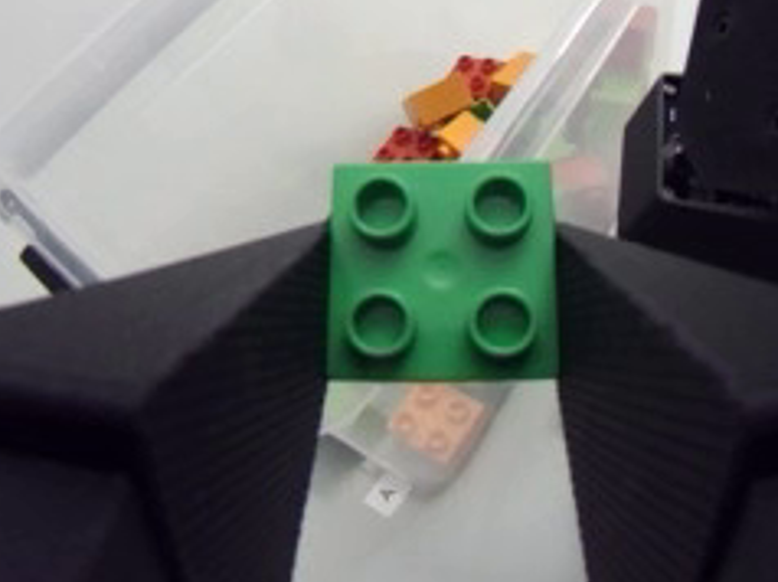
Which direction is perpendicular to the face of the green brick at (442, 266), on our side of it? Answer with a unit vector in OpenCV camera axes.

x=-0.10, y=-0.01, z=-1.00

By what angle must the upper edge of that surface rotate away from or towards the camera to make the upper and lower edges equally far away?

Turn it 2° towards the camera.

